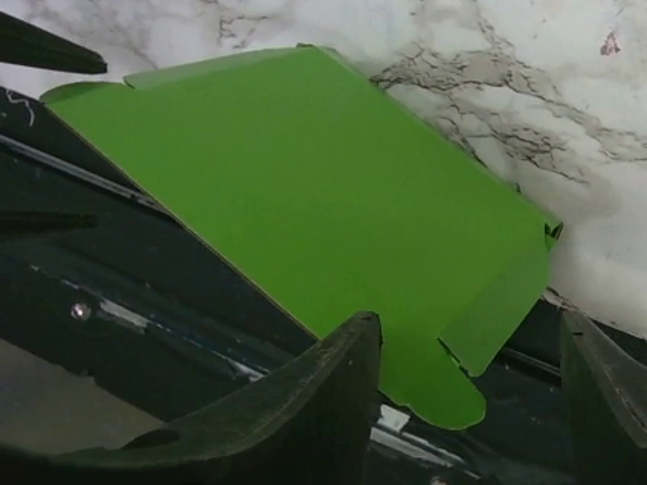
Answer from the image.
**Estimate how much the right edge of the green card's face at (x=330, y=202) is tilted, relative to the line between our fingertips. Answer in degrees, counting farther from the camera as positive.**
28

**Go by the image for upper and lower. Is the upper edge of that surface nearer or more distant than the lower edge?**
more distant

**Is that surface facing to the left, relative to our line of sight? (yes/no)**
no

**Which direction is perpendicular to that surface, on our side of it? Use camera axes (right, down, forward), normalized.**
x=0.28, y=-0.67, z=-0.69

